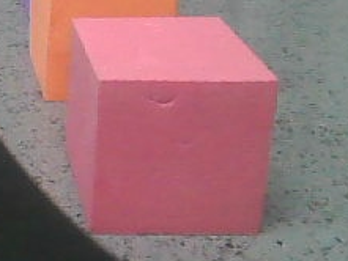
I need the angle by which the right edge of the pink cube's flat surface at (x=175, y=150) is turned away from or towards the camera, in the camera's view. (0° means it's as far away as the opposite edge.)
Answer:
13 degrees away from the camera
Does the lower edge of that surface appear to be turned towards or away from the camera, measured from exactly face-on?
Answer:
Away from the camera
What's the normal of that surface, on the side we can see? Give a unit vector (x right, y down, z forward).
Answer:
[0.20, 0.49, -0.85]
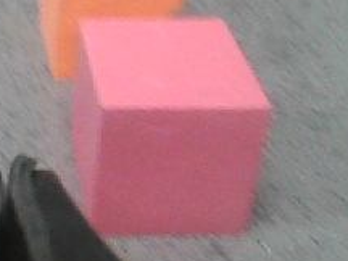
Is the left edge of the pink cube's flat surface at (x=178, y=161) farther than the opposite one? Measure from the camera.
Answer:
No
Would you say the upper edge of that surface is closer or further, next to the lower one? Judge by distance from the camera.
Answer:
Closer
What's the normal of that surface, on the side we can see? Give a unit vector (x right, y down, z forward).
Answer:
[0.16, 0.63, -0.76]
